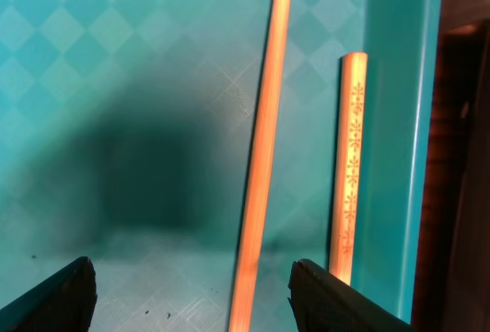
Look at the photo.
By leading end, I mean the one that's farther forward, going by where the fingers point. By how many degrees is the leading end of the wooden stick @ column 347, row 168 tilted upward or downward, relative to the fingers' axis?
71° upward
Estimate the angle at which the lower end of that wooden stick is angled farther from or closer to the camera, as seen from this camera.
5° farther from the camera
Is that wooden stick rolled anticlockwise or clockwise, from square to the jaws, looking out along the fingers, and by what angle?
1° clockwise
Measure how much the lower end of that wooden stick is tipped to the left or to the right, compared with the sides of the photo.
4° to the left
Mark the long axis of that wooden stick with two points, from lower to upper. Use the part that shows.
column 339, row 281 and column 355, row 52
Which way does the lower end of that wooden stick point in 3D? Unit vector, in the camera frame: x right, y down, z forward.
x=-0.04, y=1.00, z=0.09
